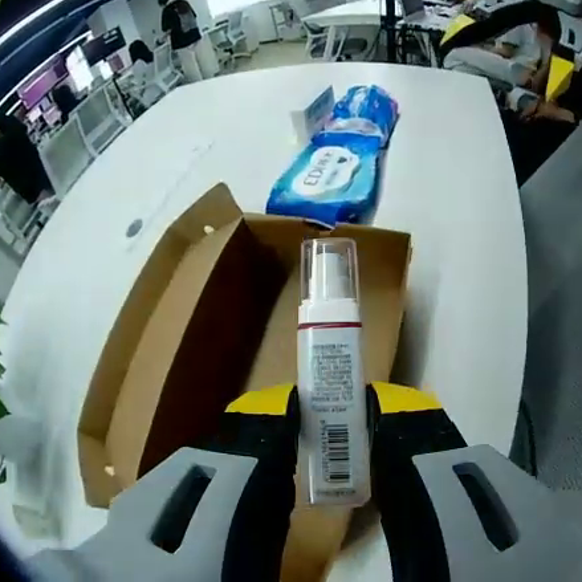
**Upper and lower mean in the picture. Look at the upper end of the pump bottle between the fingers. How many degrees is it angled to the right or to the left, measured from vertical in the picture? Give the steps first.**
Ends: upper (326,238); lower (338,509)
Result: 3° left

